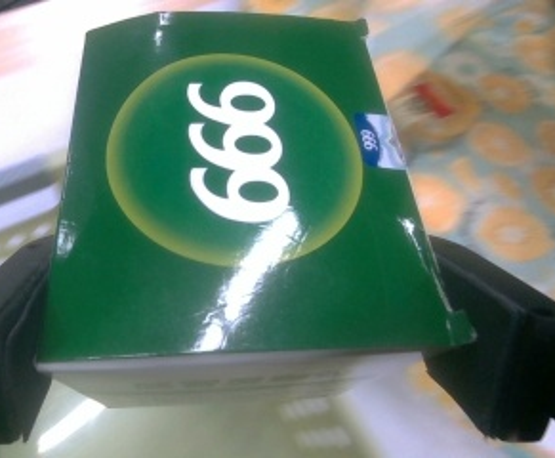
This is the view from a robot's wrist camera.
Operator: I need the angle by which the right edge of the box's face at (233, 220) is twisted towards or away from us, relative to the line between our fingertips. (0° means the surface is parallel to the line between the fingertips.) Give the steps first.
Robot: Normal (right, down, forward): (0.18, -0.44, -0.88)
Line between the fingertips: (0.98, 0.00, 0.19)
Result: 1 deg away
